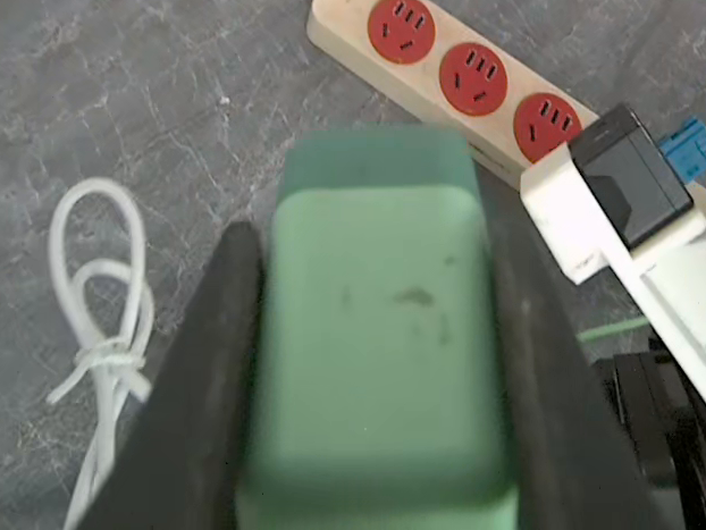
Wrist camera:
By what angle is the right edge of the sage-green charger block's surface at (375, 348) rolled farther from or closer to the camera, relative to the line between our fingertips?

3 degrees closer to the camera

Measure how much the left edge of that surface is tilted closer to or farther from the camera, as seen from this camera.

4 degrees farther from the camera

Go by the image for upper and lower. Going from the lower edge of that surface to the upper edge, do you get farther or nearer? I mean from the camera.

farther

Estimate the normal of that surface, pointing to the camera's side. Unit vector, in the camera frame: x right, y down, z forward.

x=-0.08, y=-0.56, z=-0.82

